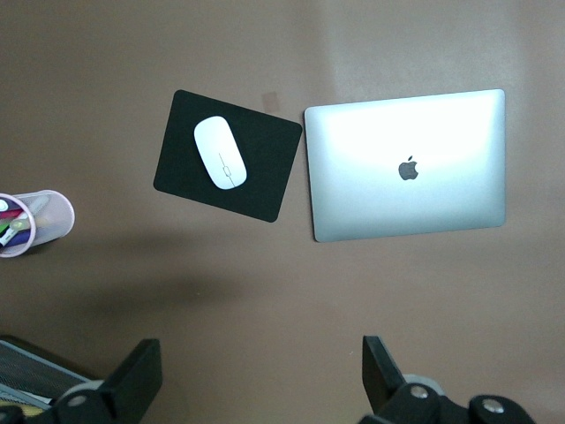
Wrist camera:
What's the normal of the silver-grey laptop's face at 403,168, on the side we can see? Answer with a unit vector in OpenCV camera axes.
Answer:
(-0.03, 0.14, -0.99)
